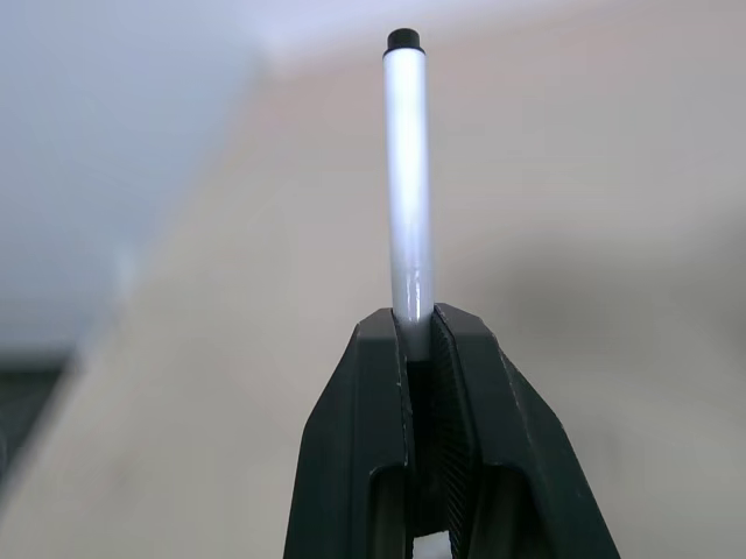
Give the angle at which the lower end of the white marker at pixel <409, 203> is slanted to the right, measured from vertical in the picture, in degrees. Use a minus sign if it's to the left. 2
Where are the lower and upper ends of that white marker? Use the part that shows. <415, 360> and <401, 29>
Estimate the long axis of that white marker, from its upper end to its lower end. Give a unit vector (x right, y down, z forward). (0.04, 1.00, -0.06)
